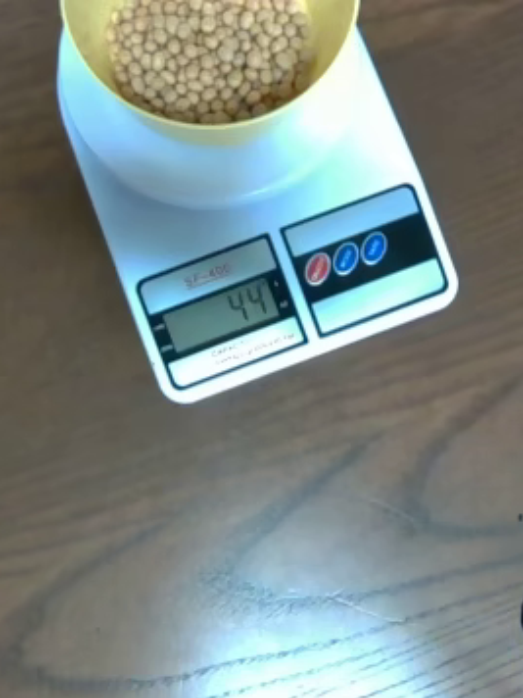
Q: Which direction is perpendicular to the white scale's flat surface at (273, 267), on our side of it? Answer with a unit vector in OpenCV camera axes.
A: x=0.08, y=-0.02, z=-1.00
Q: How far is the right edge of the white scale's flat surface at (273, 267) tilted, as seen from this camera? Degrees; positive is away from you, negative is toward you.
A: 5
